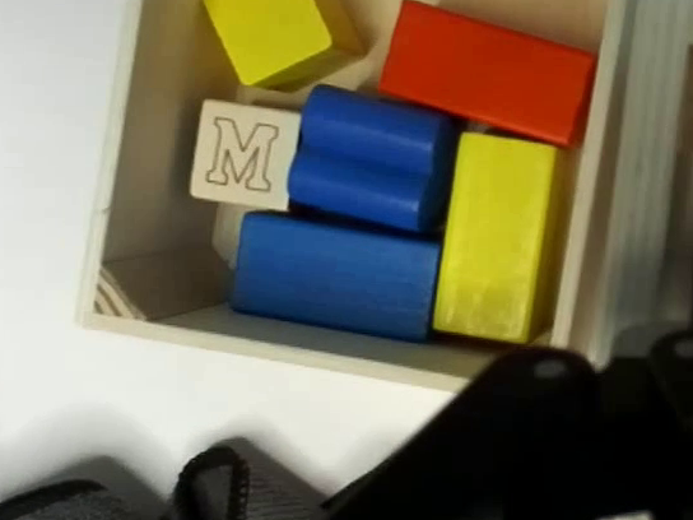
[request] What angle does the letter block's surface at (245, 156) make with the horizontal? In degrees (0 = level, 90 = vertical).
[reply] 3°
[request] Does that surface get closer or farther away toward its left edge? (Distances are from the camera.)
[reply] Farther away
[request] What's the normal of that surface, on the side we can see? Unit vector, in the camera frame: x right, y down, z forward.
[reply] (-0.37, 0.03, -0.93)
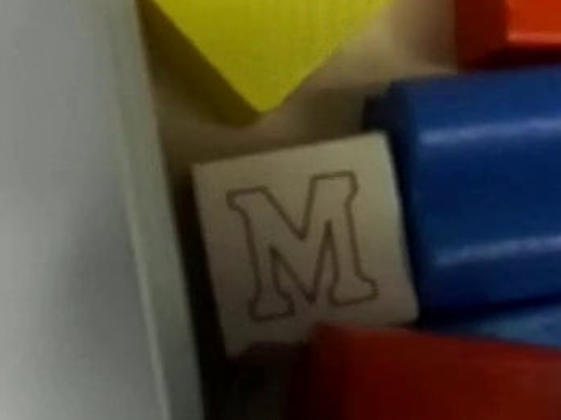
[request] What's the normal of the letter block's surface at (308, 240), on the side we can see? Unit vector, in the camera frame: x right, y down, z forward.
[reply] (0.09, -0.02, -1.00)
